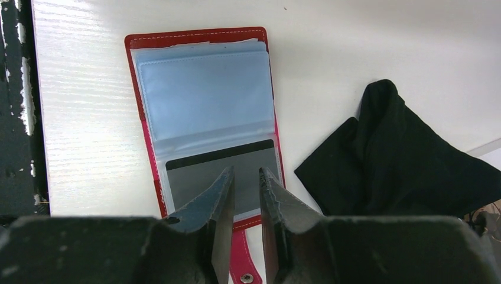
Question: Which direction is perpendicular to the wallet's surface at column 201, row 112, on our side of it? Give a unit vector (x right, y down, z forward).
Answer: [0.33, 0.10, -0.94]

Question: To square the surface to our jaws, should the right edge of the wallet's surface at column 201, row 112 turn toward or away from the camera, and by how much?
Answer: turn it toward the camera by 19°

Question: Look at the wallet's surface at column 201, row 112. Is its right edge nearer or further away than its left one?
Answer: further away

